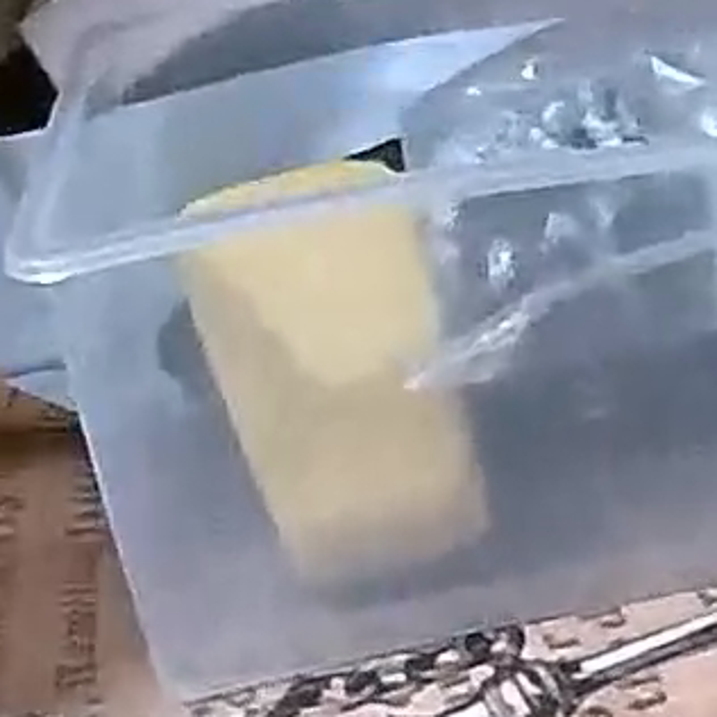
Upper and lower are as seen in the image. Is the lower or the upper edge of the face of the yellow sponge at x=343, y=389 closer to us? upper
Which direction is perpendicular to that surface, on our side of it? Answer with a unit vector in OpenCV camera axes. [0.15, 0.47, -0.87]
